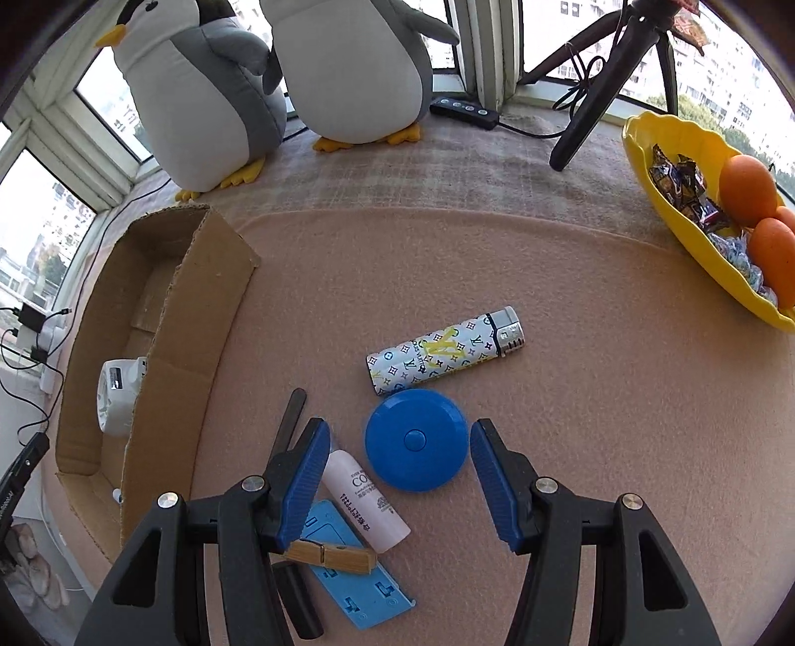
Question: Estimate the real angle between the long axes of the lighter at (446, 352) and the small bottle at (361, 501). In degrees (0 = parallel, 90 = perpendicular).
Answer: 67 deg

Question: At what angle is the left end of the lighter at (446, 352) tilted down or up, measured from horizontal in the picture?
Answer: Down by 20 deg

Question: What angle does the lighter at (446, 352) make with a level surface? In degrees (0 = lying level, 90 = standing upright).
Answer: 0 deg

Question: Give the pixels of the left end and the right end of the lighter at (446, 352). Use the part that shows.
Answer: (370, 378) and (521, 324)

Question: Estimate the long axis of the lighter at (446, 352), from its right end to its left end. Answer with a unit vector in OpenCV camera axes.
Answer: x=-0.94, y=0.34, z=0.06

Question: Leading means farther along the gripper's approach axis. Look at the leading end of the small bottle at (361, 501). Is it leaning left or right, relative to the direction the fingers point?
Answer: Left

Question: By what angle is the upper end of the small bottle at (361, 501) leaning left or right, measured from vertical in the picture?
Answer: Left by 38 deg

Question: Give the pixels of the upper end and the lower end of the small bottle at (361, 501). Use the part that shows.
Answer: (327, 455) and (397, 544)

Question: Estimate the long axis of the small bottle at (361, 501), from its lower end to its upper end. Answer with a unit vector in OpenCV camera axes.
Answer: x=-0.62, y=-0.65, z=0.44

